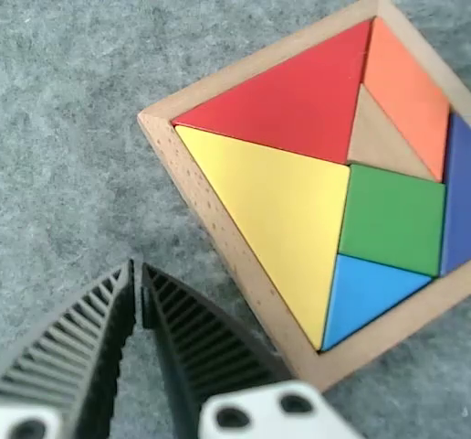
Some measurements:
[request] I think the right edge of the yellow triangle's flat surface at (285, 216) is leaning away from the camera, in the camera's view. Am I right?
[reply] Yep
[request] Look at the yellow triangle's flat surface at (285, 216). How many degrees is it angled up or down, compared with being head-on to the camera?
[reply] Up by 16°
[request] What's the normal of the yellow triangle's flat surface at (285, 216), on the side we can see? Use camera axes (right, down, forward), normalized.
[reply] (0.13, -0.26, -0.96)
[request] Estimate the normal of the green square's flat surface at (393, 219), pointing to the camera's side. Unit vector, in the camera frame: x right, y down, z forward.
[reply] (0.11, -0.24, -0.96)
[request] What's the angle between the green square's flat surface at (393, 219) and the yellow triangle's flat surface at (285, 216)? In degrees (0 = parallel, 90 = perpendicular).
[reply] 2°
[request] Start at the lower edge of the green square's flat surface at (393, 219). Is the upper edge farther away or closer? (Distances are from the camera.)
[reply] Farther away
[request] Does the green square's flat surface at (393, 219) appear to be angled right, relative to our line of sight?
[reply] Yep
